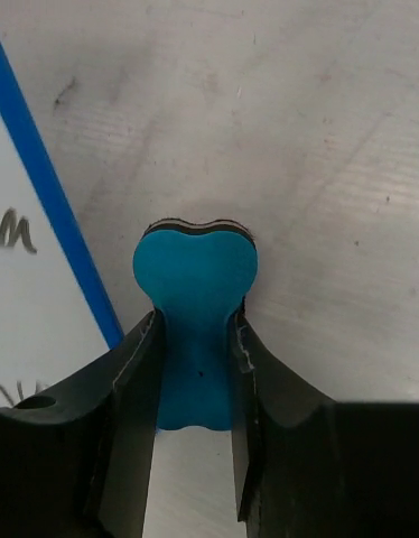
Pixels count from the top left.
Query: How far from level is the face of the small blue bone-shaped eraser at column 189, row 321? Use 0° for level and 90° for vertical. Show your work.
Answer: Normal (right, down, forward): [0.00, 0.35, -0.94]
Up: [-0.35, 0.06, -0.93]
Result: 26°
